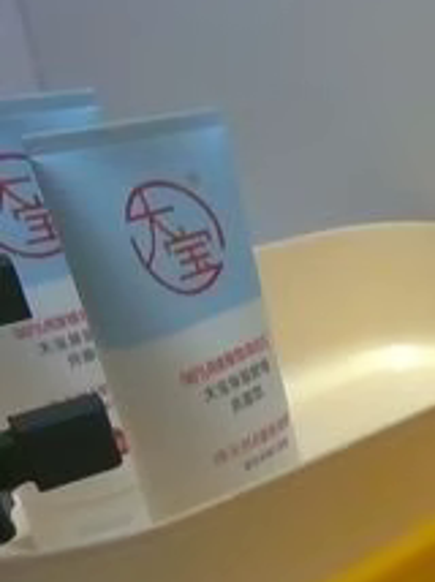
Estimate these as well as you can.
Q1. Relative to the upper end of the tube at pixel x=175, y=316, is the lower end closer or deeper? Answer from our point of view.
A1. deeper

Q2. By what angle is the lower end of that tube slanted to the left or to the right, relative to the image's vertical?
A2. right by 16 degrees

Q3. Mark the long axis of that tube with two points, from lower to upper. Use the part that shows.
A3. x=228, y=503 and x=119, y=117

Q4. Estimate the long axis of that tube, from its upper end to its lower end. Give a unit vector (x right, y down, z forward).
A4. x=0.19, y=0.95, z=0.25

